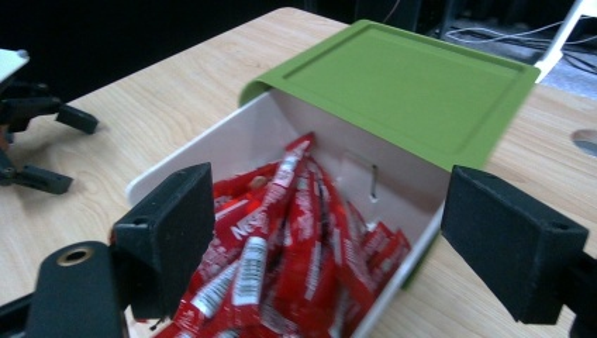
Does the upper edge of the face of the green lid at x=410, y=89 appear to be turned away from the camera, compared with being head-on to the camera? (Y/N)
Y
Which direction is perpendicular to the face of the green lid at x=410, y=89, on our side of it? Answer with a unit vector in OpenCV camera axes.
(-0.05, -0.69, -0.73)
